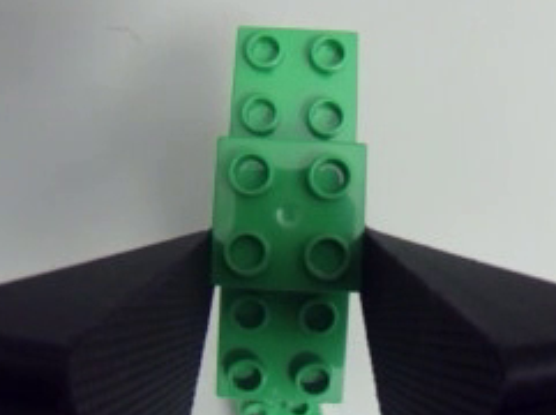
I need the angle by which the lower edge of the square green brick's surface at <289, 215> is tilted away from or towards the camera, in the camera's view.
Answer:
Away by 5 degrees
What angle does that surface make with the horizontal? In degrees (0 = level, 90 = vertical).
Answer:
15 degrees
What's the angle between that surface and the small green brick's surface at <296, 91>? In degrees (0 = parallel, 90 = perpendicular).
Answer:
9 degrees
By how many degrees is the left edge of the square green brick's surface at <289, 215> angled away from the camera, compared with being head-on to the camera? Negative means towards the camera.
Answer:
2
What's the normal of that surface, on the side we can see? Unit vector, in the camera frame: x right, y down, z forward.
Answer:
[-0.05, 0.06, -1.00]
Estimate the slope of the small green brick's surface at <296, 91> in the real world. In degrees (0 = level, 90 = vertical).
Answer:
7 degrees
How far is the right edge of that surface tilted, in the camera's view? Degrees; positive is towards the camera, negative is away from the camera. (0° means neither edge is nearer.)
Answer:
0
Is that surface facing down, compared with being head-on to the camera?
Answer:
No
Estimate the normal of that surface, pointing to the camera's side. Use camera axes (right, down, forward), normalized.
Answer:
[-0.03, -0.09, -1.00]
